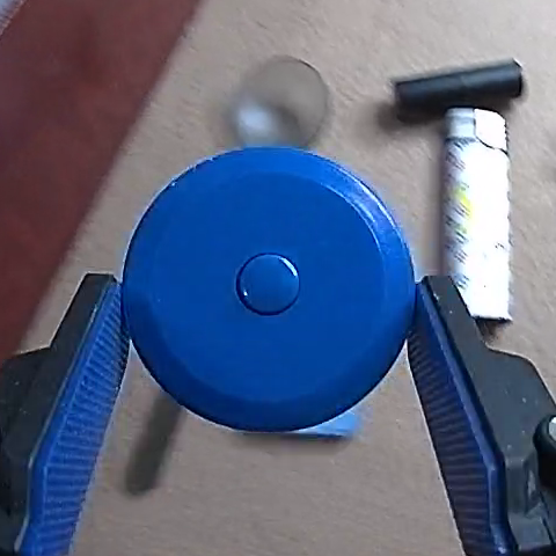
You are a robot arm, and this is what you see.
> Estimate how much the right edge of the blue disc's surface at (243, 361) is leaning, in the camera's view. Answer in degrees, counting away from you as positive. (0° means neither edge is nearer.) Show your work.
Normal (right, down, forward): (-0.05, -0.09, -0.99)
Result: -6
